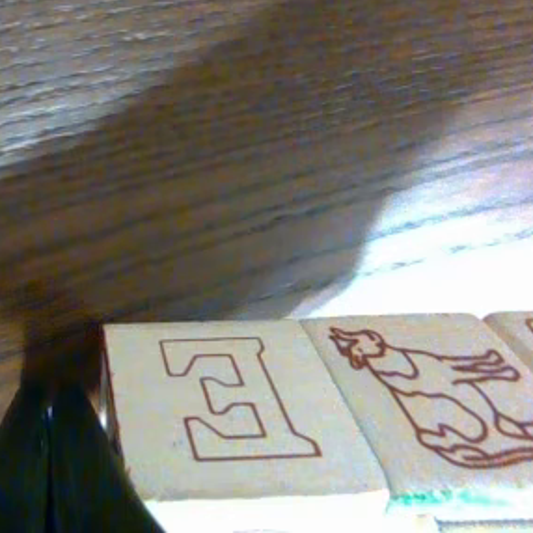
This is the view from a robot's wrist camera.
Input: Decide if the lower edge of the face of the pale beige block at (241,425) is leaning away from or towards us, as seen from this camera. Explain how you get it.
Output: Normal (right, down, forward): x=0.17, y=-0.77, z=-0.61
Result: Towards.
